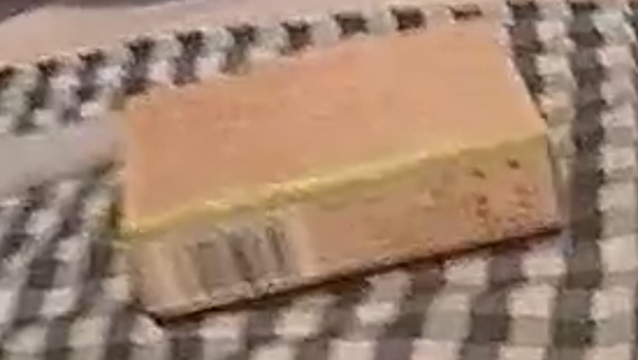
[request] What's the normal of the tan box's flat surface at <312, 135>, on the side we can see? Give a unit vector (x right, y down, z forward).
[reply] (-0.21, -0.83, -0.52)
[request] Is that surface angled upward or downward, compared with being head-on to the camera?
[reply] Up
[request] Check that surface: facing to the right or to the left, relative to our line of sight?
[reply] Left
